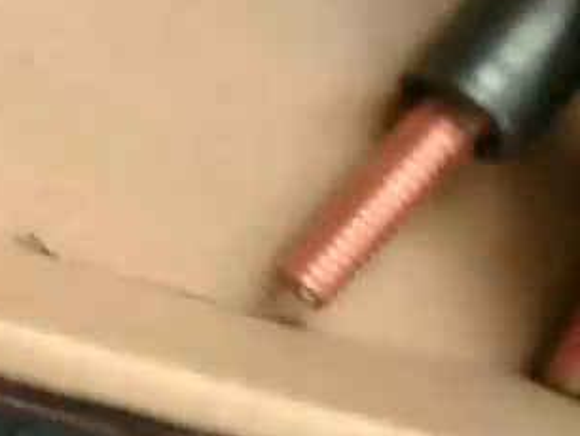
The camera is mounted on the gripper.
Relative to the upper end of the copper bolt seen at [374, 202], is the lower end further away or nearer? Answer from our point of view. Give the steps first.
Ends: lower [293, 291]; upper [464, 102]
Axis, upper to lower (right, down, forward): x=-0.64, y=0.76, z=-0.14
Result: Nearer.
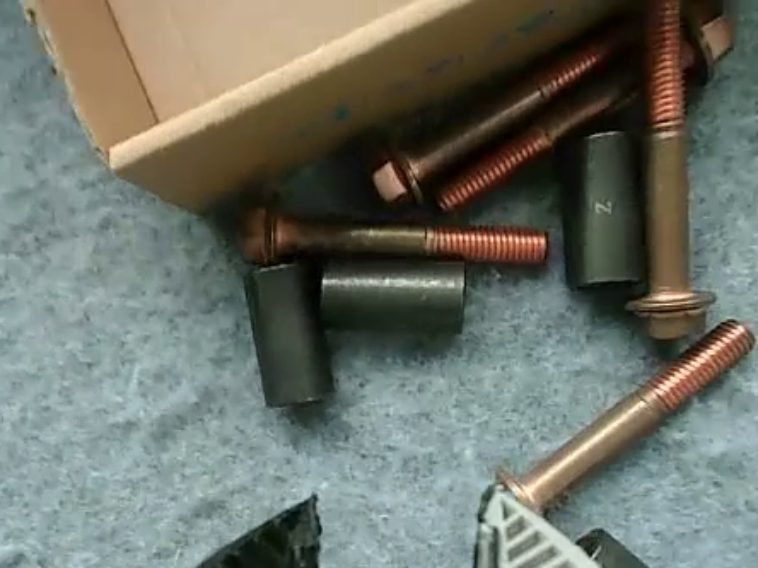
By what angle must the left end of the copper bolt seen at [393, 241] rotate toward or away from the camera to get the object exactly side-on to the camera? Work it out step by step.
Ends: left [241, 236]; right [547, 246]
Axis, right to left (right, down, forward): x=-1.00, y=-0.04, z=0.00
Result: Turn it 1° away from the camera.
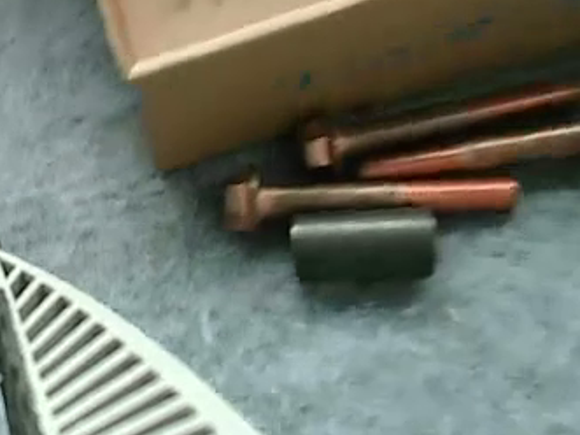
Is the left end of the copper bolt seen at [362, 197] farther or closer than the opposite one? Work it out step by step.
Ends: left [223, 203]; right [520, 191]
Axis, right to left (right, down, forward): x=-1.00, y=0.05, z=-0.07
Result: Closer.
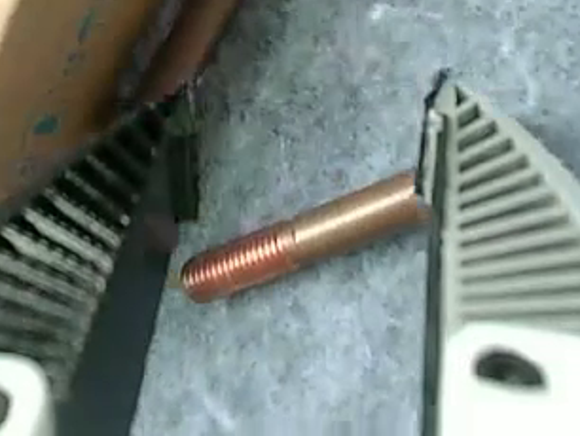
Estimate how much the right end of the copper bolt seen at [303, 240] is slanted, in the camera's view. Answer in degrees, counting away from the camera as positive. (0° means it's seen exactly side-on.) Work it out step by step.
Ends: right [423, 194]; left [183, 288]
Axis, left to right (right, down, forward): x=0.84, y=-0.34, z=-0.42
Result: -25
